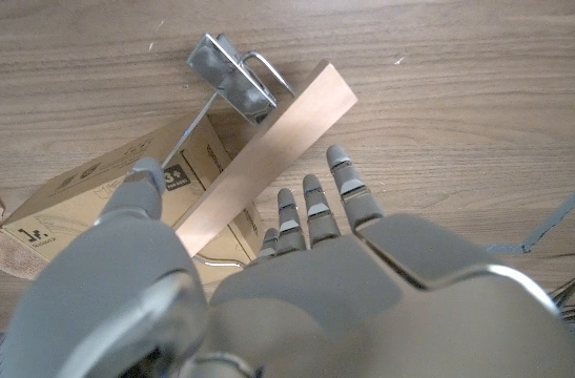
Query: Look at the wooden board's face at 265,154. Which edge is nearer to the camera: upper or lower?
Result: The upper edge
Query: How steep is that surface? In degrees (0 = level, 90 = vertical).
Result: 4 deg
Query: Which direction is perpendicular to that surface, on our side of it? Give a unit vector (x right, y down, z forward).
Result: [0.12, 0.58, -0.80]
